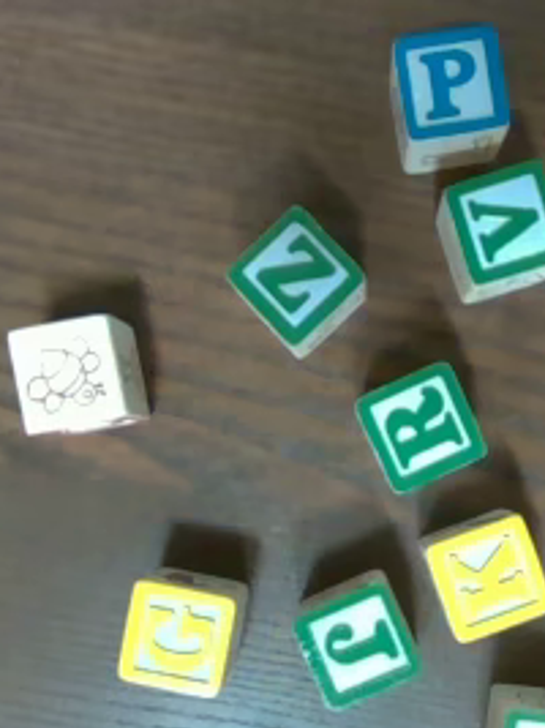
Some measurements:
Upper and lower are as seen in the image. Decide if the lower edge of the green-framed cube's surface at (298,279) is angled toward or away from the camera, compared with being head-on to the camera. toward
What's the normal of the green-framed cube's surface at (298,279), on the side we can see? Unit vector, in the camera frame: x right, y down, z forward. [-0.10, -0.11, -0.99]
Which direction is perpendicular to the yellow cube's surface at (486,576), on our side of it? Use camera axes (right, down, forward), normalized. [-0.09, -0.11, -0.99]
